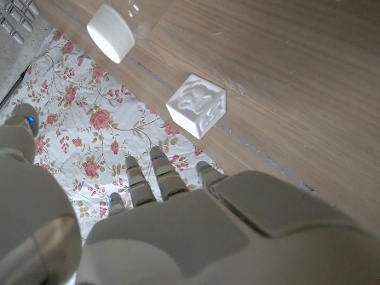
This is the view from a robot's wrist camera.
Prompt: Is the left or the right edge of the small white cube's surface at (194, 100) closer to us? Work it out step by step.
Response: Normal (right, down, forward): (-0.13, -0.36, -0.92)
Result: right

